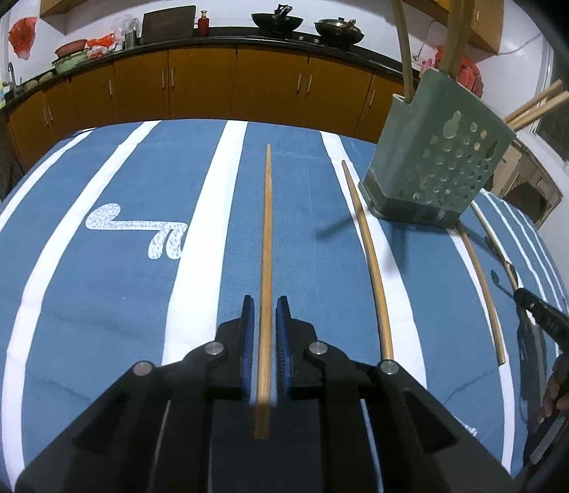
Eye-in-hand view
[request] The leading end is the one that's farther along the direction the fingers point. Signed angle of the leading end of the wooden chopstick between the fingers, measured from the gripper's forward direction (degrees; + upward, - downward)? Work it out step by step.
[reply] Ends: upper (268, 143); lower (262, 439)
Axis, lower to upper (right, down, forward): x=-0.03, y=-0.77, z=0.64
Fingers: x=-0.09, y=-0.26, z=0.96
Result: 35
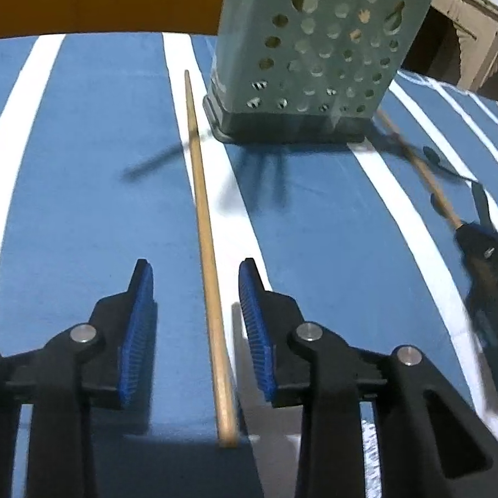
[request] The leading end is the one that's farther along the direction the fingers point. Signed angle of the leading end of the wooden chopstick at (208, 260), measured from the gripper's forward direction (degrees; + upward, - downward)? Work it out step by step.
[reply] Ends: upper (185, 70); lower (229, 447)
Axis, lower to upper (right, down, forward): x=-0.17, y=-0.85, z=0.50
Fingers: x=-0.15, y=-0.43, z=0.89
Result: 33
